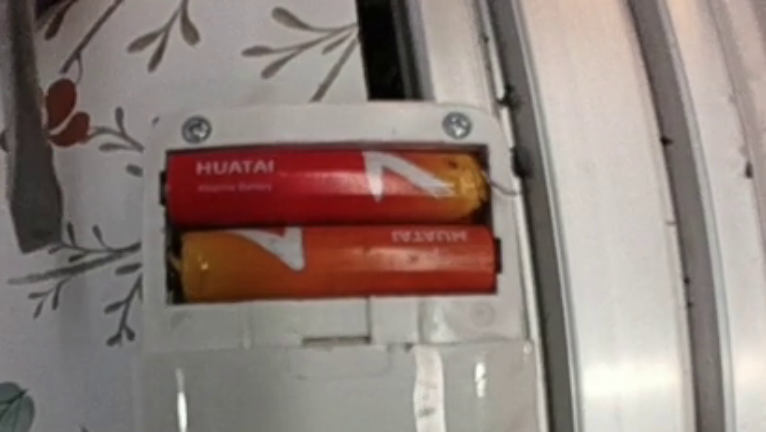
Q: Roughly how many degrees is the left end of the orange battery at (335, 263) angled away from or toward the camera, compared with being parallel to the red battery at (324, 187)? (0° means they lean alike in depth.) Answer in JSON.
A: {"direction": "away", "degrees": 1}
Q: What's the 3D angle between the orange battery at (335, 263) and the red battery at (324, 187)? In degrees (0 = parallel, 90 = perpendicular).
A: 2 deg.
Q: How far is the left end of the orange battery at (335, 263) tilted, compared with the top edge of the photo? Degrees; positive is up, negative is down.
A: -3
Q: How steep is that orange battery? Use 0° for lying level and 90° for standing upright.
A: 6 deg.
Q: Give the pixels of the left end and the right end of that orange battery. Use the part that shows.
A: (171, 274) and (499, 258)
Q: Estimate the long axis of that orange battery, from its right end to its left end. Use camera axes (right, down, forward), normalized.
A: x=-0.99, y=0.03, z=-0.14
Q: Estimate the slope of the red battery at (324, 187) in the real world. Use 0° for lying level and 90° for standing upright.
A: 7 deg.
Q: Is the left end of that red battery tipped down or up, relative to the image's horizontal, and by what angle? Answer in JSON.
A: {"direction": "down", "degrees": 1}
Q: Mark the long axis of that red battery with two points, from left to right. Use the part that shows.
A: (163, 194) and (486, 188)
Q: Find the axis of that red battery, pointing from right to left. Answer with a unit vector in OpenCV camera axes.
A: x=-0.99, y=0.01, z=-0.15
